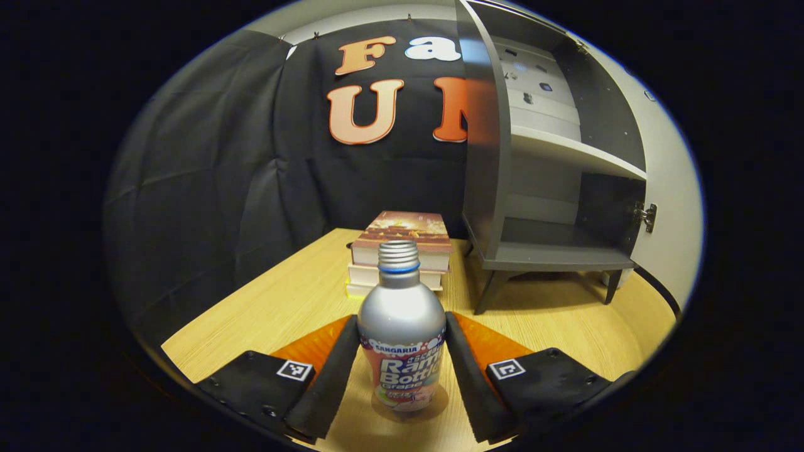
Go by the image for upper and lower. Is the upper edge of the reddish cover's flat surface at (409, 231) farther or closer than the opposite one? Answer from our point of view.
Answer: Farther.
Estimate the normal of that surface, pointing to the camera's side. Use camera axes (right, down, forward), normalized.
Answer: x=0.04, y=-0.93, z=-0.36
